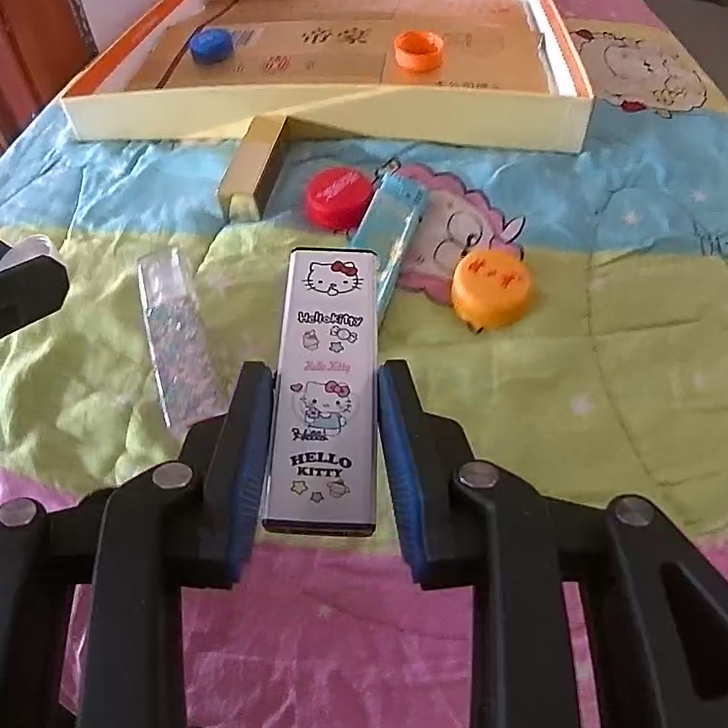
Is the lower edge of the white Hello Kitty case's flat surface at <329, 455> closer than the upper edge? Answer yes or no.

Yes

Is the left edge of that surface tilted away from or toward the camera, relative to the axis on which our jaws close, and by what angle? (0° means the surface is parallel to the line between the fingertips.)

0 deg

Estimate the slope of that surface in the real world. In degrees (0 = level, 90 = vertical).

11 deg

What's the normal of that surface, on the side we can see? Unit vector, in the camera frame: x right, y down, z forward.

x=0.07, y=-0.36, z=-0.93

